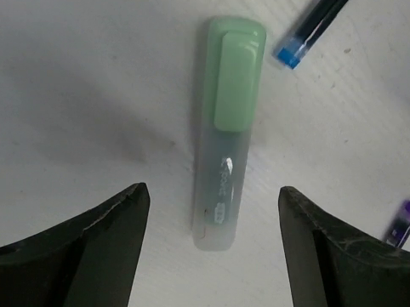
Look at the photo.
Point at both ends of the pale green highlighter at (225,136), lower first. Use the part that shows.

(210,250) and (240,18)

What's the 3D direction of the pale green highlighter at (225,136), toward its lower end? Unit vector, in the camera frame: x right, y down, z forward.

[-0.09, 0.87, 0.49]

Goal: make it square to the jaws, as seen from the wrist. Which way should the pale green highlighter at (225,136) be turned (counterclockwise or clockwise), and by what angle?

turn it 7° counterclockwise

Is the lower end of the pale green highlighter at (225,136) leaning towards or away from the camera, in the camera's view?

away

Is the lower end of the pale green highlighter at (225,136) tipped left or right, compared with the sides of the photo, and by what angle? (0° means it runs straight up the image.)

7° left

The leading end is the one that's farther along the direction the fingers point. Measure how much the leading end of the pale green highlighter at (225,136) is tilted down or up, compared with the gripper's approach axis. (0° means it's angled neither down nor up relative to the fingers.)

69° up

